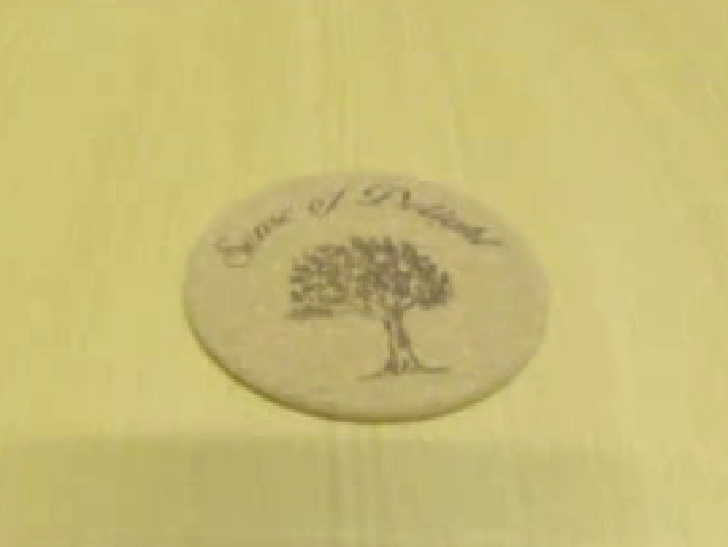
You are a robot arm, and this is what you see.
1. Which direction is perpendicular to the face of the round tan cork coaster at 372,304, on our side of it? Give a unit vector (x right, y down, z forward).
[0.09, -0.69, -0.72]
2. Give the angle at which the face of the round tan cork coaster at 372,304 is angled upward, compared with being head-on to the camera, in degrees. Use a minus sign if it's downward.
42
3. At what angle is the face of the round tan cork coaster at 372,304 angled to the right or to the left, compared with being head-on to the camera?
7° to the right
